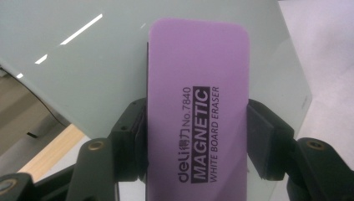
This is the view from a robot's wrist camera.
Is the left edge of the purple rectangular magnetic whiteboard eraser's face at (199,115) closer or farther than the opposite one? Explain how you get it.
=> Normal (right, down, forward): (0.13, 0.00, -0.99)
Result: closer
